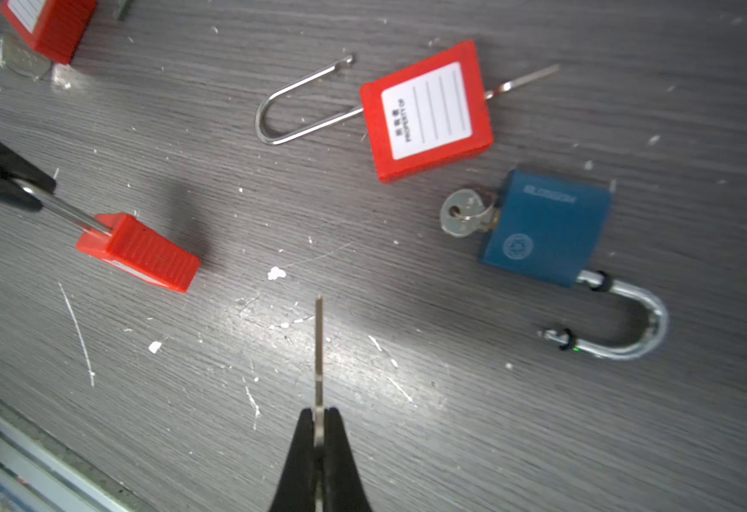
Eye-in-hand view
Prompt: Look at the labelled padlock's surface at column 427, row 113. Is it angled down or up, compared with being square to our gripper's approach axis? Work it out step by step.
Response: Normal (right, down, forward): x=-0.13, y=0.11, z=-0.99
Fingers: x=-0.18, y=-0.44, z=0.88
Result: Up.

